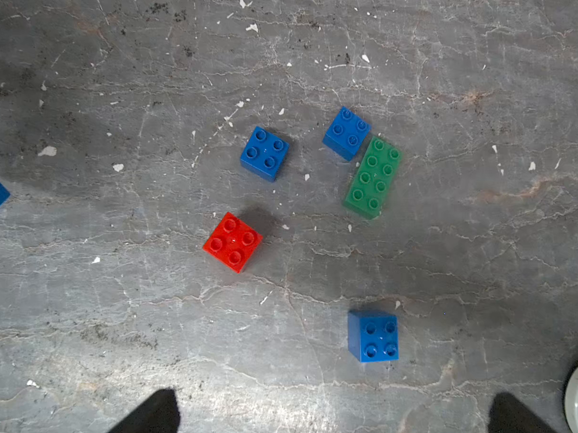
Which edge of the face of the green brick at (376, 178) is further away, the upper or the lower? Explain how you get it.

Normal (right, down, forward): [-0.02, -0.17, -0.98]
Result: Upper.

